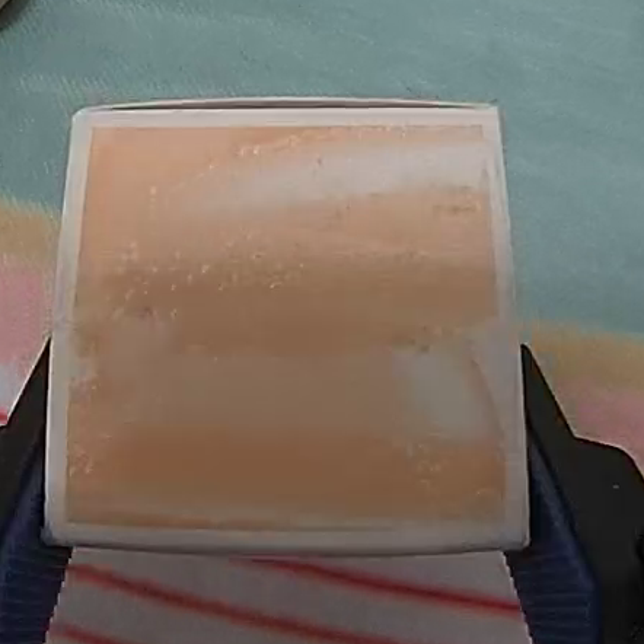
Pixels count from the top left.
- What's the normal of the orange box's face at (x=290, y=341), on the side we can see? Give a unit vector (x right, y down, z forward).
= (0.00, -0.19, -0.98)
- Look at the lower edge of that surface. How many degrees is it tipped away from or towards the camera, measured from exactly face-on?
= 9 degrees towards the camera
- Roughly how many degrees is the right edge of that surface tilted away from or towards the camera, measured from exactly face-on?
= 2 degrees towards the camera
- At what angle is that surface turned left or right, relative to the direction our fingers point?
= 4 degrees left
